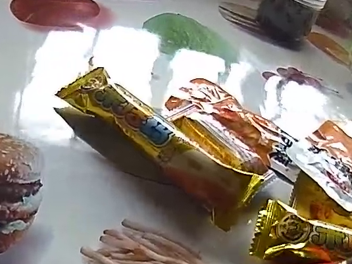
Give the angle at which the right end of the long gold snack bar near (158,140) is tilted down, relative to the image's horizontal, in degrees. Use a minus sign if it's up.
39
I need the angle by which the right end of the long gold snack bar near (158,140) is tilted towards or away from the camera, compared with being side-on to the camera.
24° towards
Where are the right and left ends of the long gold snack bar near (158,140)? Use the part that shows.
(243,211) and (71,73)
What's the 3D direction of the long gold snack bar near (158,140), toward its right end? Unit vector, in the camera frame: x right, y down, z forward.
x=0.73, y=0.57, z=-0.36
